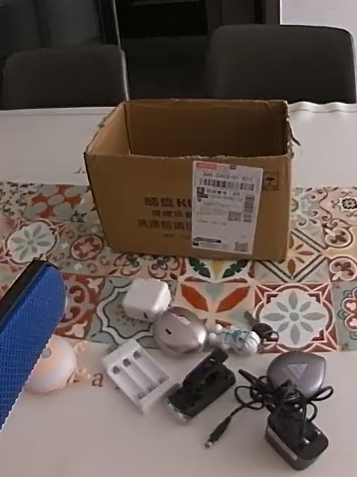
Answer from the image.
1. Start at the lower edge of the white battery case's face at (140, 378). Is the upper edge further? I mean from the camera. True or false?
true
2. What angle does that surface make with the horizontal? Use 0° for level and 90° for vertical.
4°
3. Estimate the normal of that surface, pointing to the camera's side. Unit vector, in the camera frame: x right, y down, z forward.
x=-0.10, y=-0.77, z=-0.64
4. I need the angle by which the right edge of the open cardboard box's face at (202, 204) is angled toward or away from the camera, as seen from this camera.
toward the camera by 13°
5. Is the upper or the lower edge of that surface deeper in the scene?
the lower edge
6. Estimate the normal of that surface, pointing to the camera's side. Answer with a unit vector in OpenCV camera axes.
x=-0.22, y=0.67, z=-0.71
